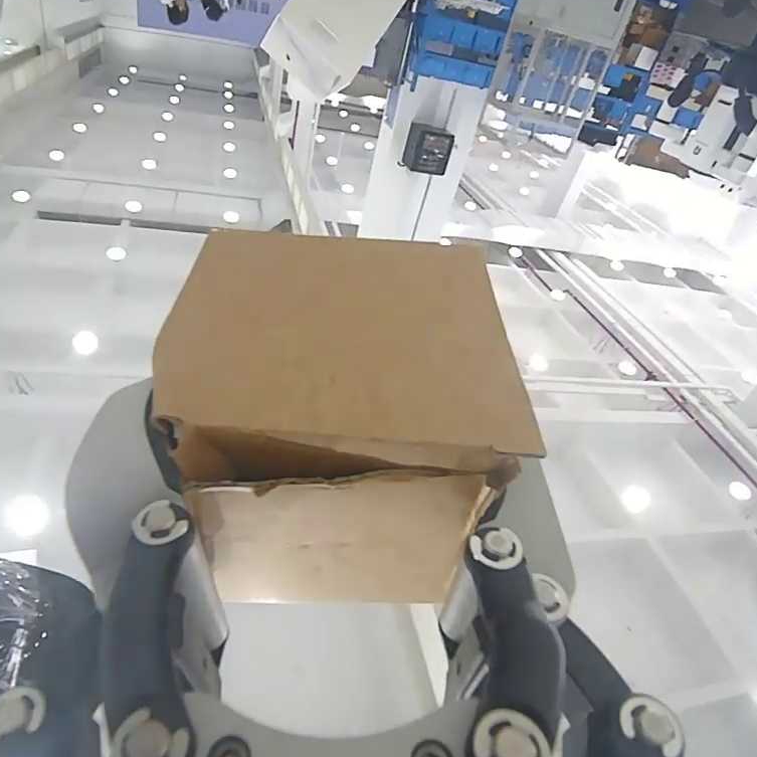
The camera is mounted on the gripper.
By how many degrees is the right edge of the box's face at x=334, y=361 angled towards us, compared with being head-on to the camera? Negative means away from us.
-4

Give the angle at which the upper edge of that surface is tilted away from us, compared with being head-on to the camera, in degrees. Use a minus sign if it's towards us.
47

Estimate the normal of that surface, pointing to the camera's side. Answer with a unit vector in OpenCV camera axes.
(0.11, -0.70, -0.70)

